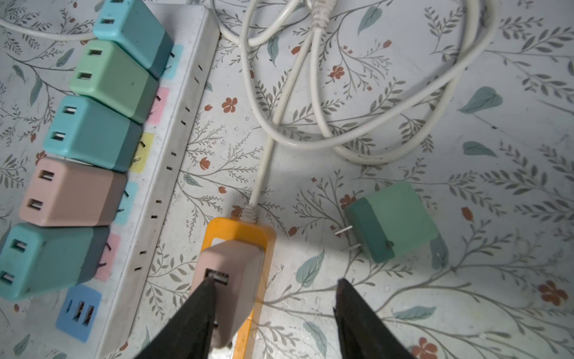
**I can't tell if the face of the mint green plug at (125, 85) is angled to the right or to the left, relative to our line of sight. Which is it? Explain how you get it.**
Normal (right, down, forward): x=0.96, y=0.18, z=-0.21
Result: to the right

